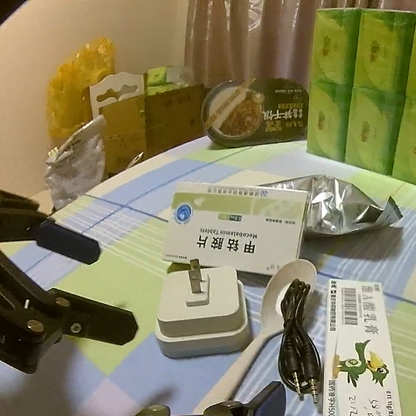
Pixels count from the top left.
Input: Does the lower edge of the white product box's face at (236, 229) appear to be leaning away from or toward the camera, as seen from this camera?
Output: toward the camera
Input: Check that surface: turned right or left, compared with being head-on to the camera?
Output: left
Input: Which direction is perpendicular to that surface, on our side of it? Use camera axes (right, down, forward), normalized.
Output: (-0.39, -0.27, -0.88)
